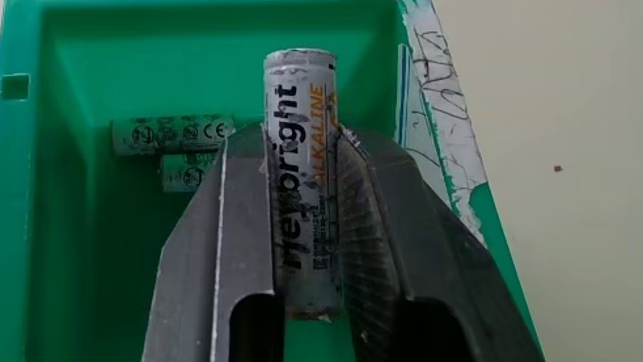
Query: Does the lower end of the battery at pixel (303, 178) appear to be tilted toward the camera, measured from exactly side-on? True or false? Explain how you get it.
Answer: Ends: lower (308, 317); upper (298, 48)
Axis, upper to lower (right, down, forward): [0.04, 0.98, -0.17]
Result: true
